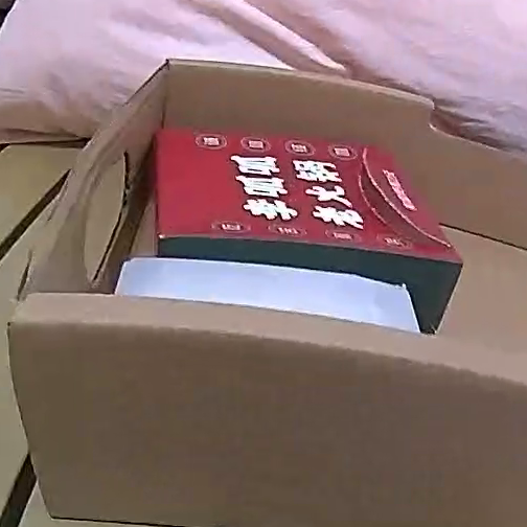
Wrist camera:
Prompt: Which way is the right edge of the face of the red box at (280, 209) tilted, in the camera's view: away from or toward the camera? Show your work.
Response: Normal (right, down, forward): x=0.17, y=-0.84, z=-0.52
Result: away

